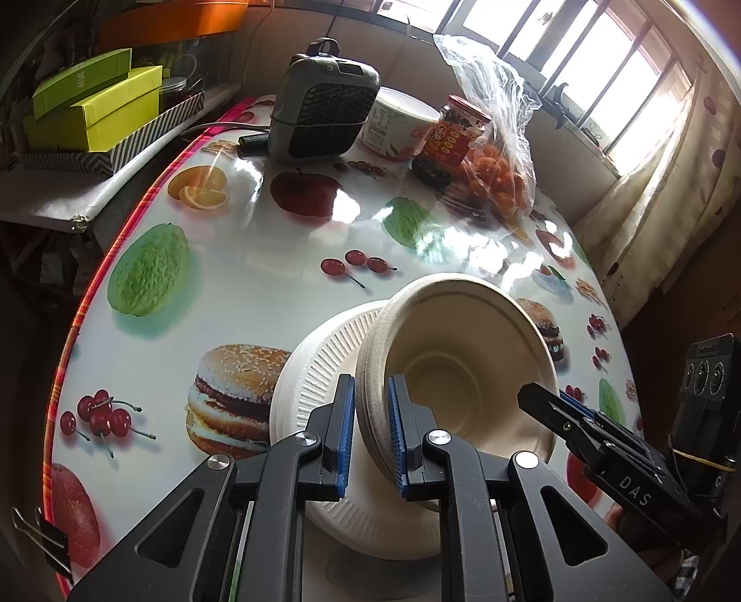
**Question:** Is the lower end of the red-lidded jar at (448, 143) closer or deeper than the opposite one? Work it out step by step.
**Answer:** Ends: lower (425, 183); upper (471, 103)
Axis, upper to lower (right, down, forward): x=-0.32, y=0.53, z=0.78
Result: deeper

